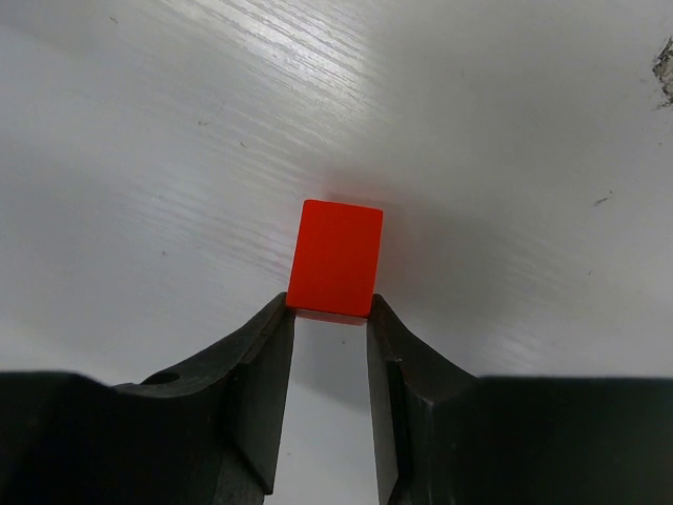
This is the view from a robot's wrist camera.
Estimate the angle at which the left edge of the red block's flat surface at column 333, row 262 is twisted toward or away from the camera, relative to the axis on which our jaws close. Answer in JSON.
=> {"direction": "away", "degrees": 4}
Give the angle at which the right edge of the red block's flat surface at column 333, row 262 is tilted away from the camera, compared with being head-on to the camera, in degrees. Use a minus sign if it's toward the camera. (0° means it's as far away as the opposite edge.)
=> -6
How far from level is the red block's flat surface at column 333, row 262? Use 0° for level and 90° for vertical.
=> 28 degrees
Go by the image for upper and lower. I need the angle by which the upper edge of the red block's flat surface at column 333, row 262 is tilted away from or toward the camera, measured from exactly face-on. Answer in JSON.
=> {"direction": "away", "degrees": 4}
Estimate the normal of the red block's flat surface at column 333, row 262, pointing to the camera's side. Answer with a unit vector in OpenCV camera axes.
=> x=-0.10, y=-0.09, z=-0.99
